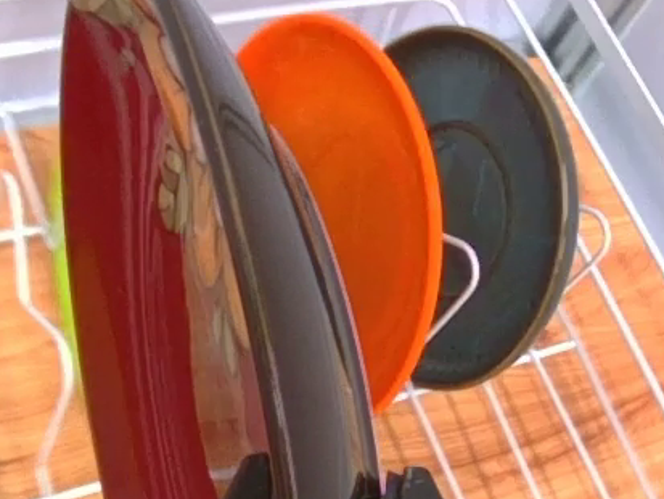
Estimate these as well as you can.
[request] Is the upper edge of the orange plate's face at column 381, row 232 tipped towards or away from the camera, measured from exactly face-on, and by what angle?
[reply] 2 degrees away from the camera
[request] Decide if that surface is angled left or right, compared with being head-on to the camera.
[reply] Left
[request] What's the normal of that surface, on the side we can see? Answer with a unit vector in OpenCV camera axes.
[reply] x=-0.85, y=-0.01, z=-0.53
